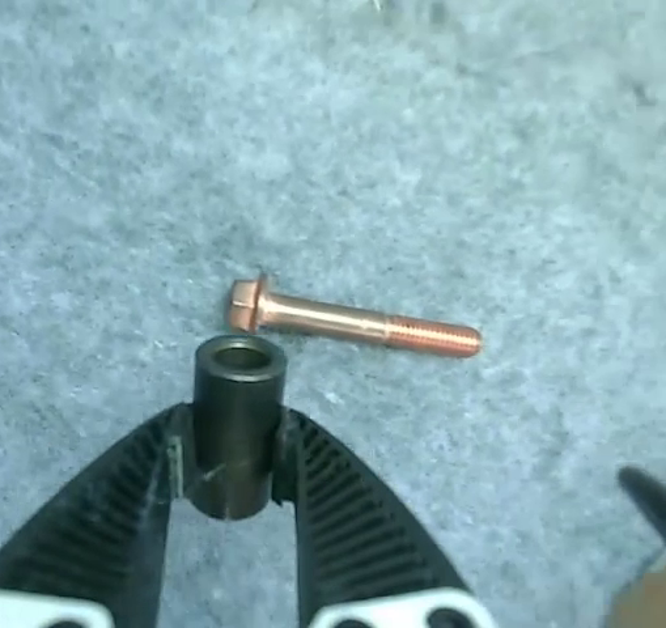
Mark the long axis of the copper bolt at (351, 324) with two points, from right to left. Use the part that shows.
(480, 346) and (229, 303)
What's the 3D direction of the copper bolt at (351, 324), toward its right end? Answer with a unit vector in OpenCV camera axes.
(0.96, 0.17, 0.23)
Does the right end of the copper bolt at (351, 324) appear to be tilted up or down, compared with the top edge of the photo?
Down
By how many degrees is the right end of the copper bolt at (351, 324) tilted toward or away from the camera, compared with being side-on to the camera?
Away from the camera by 16°
